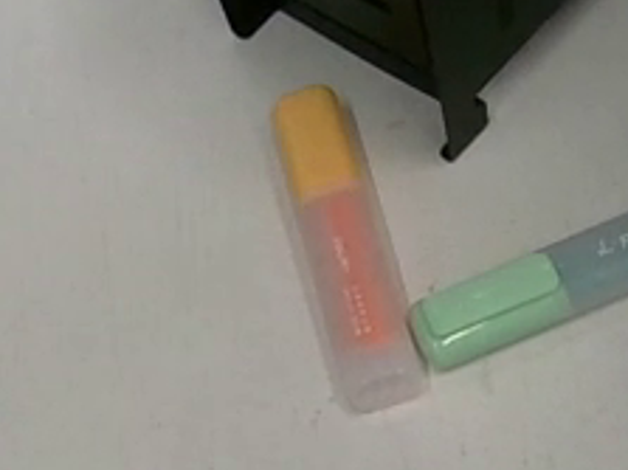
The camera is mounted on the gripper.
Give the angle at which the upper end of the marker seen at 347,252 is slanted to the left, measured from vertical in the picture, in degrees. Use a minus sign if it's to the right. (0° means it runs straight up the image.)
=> 15
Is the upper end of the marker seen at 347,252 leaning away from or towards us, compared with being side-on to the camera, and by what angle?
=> 30° away
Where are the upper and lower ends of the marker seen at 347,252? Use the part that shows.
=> 303,90 and 389,407
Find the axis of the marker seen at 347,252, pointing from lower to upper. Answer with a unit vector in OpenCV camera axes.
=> [-0.22, -0.84, 0.50]
